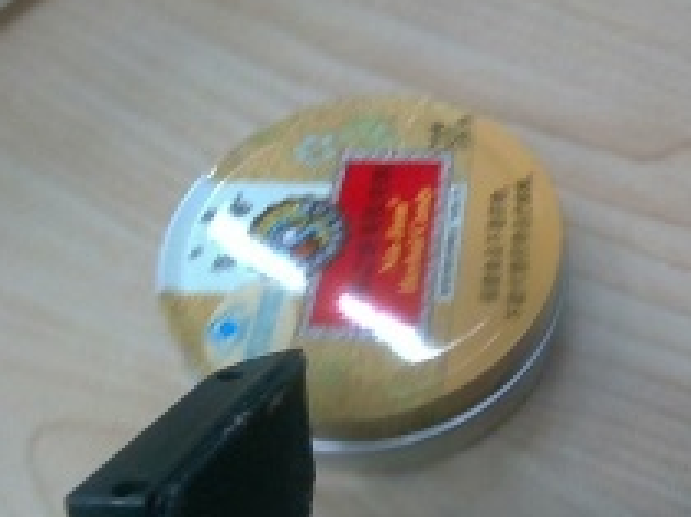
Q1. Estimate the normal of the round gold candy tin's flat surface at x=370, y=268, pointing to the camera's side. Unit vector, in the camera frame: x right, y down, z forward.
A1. [-0.23, -0.59, -0.77]

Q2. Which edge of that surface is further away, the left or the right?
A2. The left edge.

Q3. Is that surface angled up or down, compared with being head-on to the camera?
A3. Up.

